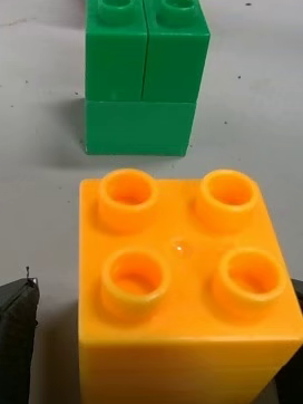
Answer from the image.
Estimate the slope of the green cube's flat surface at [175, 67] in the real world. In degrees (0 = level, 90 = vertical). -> 80°
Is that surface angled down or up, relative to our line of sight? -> down
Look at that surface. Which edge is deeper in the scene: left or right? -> right
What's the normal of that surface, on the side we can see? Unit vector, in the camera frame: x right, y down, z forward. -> x=0.14, y=0.57, z=-0.81
